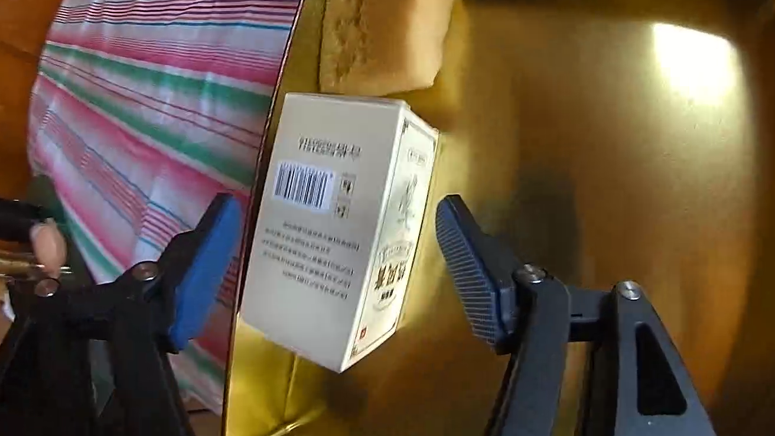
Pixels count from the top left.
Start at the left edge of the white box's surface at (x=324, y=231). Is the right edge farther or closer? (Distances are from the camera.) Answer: closer
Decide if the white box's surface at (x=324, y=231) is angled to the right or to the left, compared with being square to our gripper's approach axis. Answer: left
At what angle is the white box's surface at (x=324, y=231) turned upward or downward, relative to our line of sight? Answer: down by 3°
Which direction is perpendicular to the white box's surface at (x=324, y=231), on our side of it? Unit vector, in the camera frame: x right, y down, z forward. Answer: (-0.33, 0.03, -0.94)
